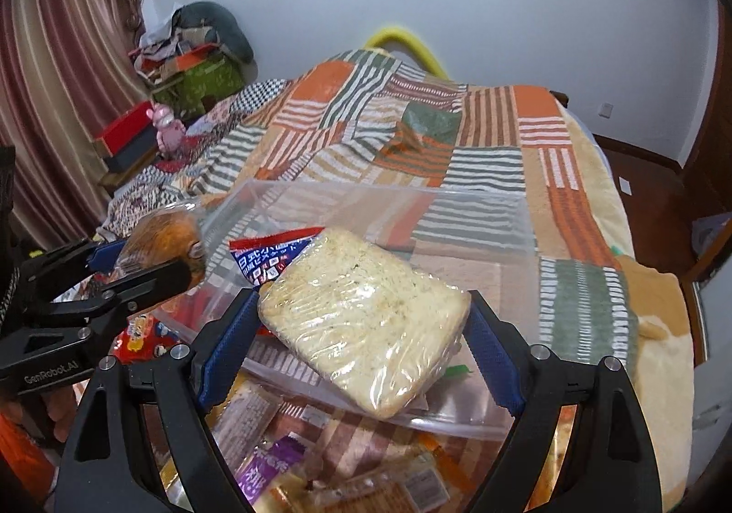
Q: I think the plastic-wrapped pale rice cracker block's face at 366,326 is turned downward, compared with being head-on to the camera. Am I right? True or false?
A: false
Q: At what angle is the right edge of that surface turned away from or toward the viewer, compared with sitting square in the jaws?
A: toward by 8 deg
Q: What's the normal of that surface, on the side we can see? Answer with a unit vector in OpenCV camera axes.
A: (-0.11, -0.55, -0.83)
